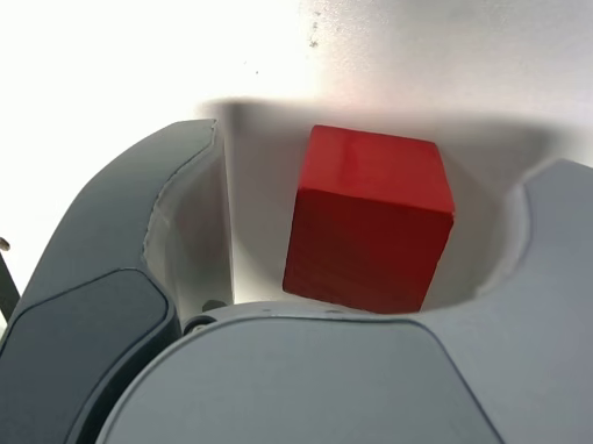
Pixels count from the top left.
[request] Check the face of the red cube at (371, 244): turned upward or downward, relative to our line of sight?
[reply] down
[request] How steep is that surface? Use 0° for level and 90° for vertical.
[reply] 5°
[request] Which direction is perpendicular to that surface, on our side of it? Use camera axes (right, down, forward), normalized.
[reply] x=-0.11, y=0.53, z=-0.84
